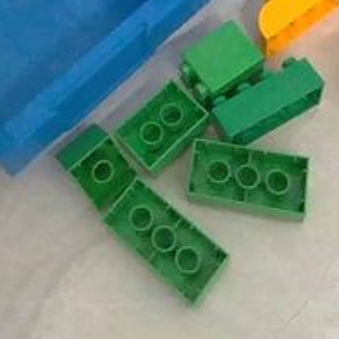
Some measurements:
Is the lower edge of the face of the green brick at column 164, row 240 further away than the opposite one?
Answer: No
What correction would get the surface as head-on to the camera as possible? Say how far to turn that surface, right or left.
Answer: Turn it right by 4°
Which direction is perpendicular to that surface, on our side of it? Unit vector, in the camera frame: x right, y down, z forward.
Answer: x=-0.06, y=-0.24, z=-0.97
